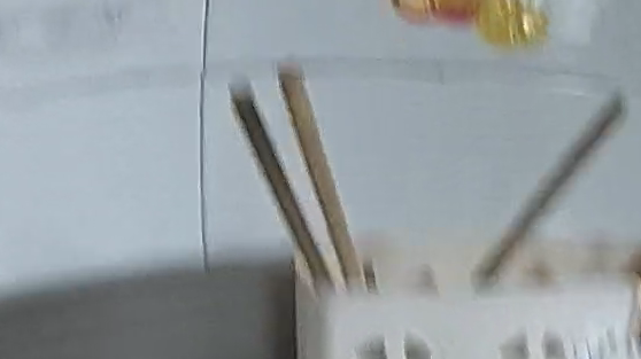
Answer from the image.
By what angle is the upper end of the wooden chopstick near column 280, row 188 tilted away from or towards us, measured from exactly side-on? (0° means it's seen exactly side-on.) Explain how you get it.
Ends: upper column 236, row 86; lower column 326, row 289
Axis, lower to upper (right, down, forward): (-0.32, -0.78, -0.53)
Result: 32 deg towards us
